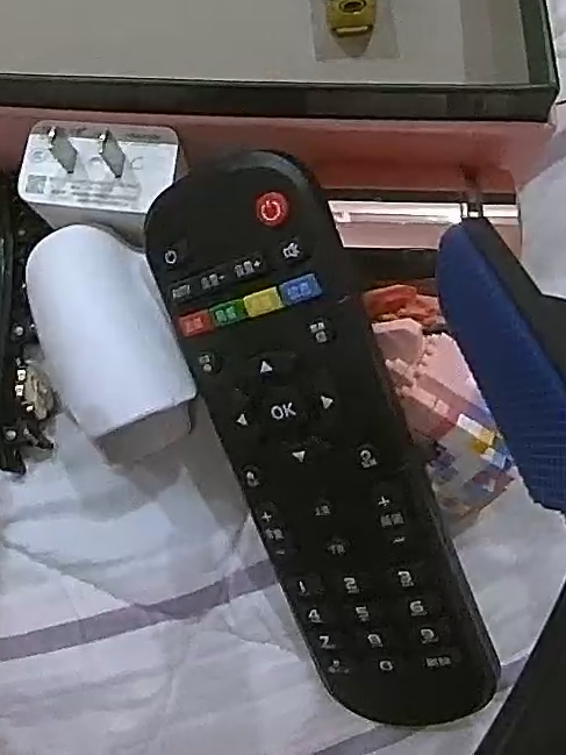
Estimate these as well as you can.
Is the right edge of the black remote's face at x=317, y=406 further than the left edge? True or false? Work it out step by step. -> Normal (right, down, forward): x=-0.44, y=0.32, z=-0.84
Result: False.
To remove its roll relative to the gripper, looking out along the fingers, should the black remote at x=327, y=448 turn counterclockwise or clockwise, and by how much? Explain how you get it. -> Ends: upper x=219, y=156; lower x=433, y=728
Axis, lower to upper (right, down, forward): x=-0.34, y=-0.92, z=-0.17
Fingers: x=-0.10, y=-0.67, z=0.74
Result: Turn it clockwise by 23 degrees.
